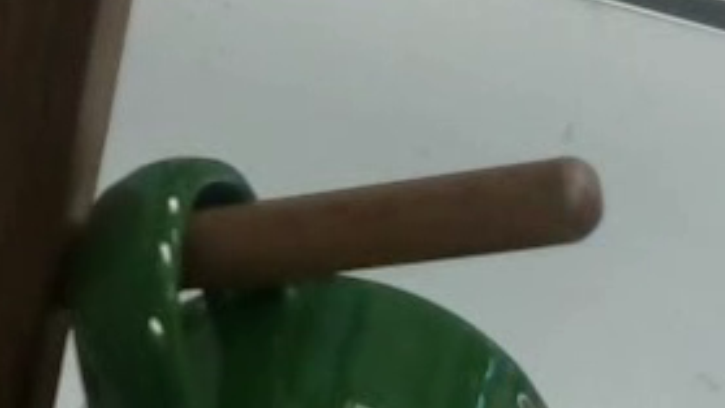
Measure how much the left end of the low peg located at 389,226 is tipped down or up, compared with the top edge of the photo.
Down by 8 degrees
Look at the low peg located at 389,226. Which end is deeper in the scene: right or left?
Left
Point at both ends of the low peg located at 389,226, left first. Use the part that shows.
185,253 and 602,197
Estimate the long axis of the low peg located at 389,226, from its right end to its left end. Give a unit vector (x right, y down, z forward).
x=-0.94, y=0.12, z=0.32
